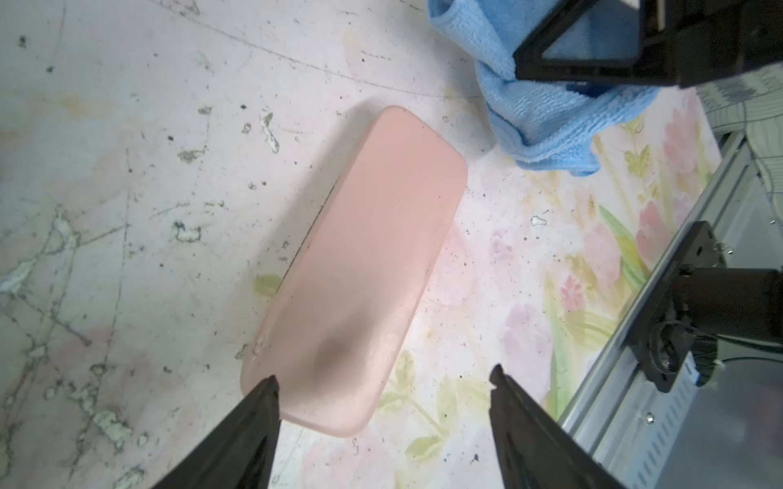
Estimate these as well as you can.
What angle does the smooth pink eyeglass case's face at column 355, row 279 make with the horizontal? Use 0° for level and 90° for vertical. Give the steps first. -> Normal (right, down, forward): [0.39, -0.05, -0.92]
Up: [0.40, -0.06, -0.92]
Result: 1 degree
